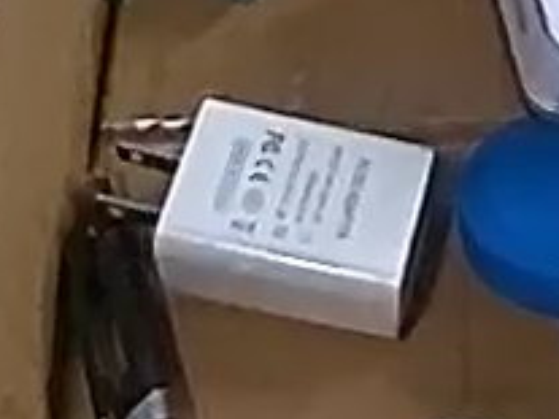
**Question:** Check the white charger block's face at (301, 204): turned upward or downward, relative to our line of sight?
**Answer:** Up

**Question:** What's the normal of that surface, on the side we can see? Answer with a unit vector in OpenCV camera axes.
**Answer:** (-0.06, -0.51, -0.86)

